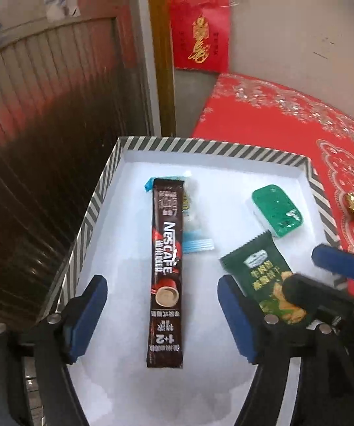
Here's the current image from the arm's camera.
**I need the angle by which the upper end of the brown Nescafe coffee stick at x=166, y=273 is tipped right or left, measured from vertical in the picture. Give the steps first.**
Ends: upper x=166, y=178; lower x=166, y=367
Result: 0°

